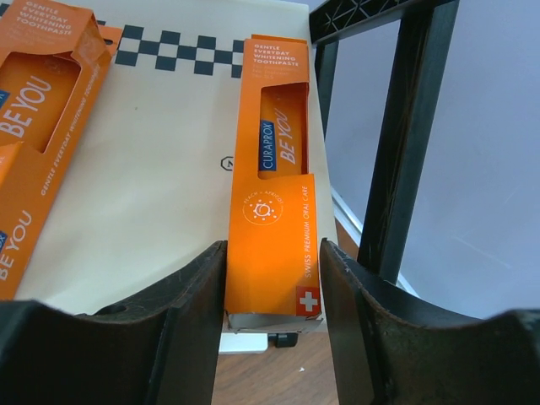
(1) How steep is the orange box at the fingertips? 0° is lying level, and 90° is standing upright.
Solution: 0 degrees
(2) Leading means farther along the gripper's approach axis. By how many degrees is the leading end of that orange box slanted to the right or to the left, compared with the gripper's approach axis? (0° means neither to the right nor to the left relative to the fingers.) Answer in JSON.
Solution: {"direction": "none", "degrees": 0}
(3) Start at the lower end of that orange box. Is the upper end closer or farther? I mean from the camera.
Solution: Farther
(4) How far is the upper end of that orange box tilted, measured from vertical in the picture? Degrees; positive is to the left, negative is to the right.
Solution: 0
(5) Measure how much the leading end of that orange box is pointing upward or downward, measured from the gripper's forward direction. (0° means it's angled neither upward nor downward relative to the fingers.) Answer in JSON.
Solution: {"direction": "up", "degrees": 11}
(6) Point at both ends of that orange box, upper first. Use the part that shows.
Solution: [272, 35] and [270, 331]
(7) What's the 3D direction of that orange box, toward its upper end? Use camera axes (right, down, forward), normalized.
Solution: (0.01, -0.87, 0.50)
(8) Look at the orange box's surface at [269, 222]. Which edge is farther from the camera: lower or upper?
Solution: Upper
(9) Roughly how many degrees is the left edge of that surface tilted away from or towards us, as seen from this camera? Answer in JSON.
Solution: {"direction": "away", "degrees": 1}
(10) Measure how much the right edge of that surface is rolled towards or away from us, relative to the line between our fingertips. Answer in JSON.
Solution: {"direction": "none", "degrees": 0}
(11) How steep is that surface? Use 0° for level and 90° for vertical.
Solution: 11 degrees
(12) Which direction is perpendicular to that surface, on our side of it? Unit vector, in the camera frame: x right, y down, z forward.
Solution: (-0.02, -0.46, -0.89)
